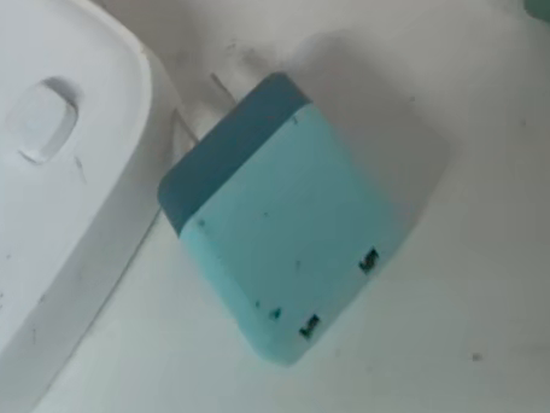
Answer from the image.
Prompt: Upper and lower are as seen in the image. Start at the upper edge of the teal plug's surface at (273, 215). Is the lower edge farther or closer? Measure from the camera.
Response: Closer

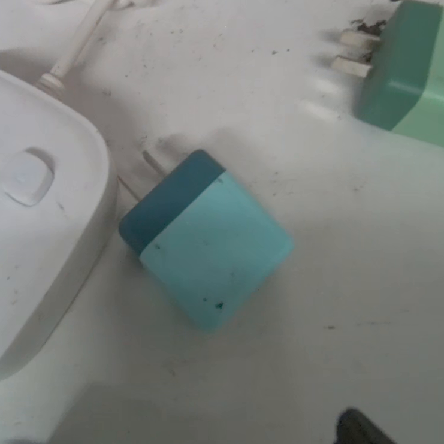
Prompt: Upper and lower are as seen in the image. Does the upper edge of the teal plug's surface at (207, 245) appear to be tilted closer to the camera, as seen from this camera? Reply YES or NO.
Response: NO

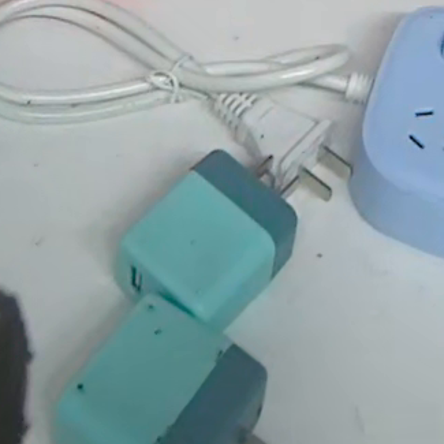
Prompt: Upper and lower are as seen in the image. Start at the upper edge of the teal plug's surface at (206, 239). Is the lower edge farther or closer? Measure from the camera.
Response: Closer

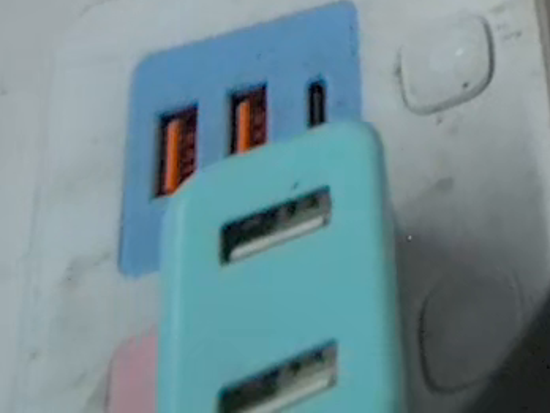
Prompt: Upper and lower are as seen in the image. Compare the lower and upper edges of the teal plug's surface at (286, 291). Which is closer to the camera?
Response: Lower

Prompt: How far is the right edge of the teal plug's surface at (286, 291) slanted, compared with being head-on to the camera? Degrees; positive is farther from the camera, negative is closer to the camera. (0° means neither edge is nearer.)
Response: -5

